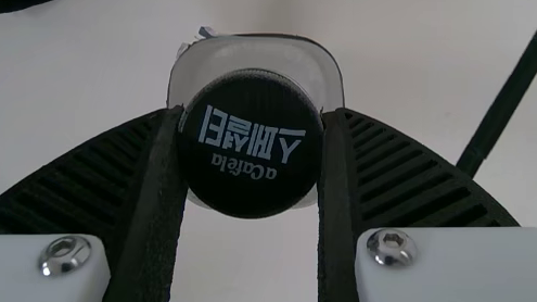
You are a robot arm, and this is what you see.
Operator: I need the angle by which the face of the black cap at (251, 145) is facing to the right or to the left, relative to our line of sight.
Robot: left by 5 degrees
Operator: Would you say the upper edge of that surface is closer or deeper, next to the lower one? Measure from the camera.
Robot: closer
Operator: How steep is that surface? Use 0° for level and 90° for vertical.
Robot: 9 degrees
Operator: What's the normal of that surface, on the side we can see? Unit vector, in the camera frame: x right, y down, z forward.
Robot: (-0.04, 0.22, -0.97)
